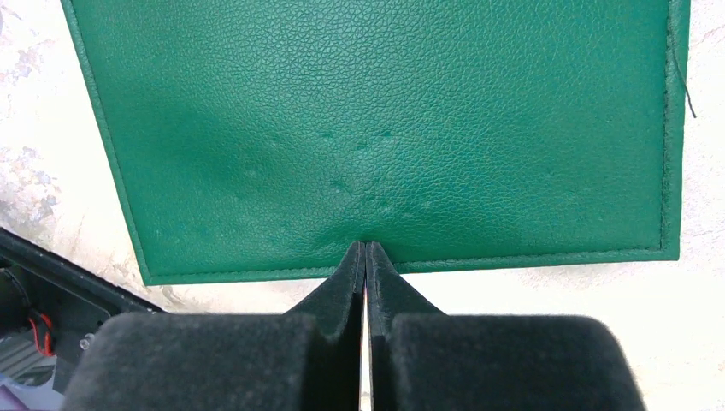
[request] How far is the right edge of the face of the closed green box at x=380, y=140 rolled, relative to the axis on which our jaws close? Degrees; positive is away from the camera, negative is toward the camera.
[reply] -10
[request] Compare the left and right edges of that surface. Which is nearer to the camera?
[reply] right
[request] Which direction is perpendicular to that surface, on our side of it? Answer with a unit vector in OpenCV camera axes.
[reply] (-0.20, 0.23, -0.95)
